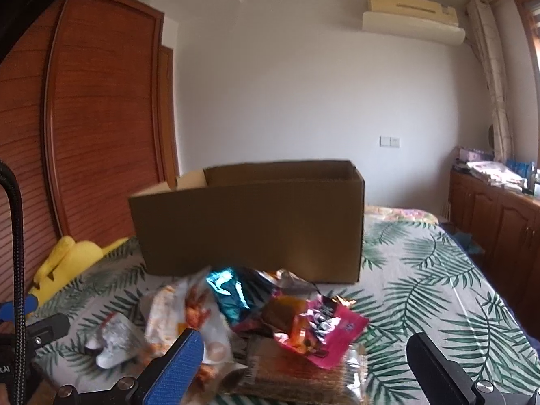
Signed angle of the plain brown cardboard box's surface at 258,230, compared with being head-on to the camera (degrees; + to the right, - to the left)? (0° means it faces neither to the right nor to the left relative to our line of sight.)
-17

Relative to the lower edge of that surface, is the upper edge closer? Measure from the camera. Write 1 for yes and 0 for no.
1

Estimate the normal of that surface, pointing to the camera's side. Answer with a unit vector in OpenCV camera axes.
[-0.23, 0.30, -0.93]

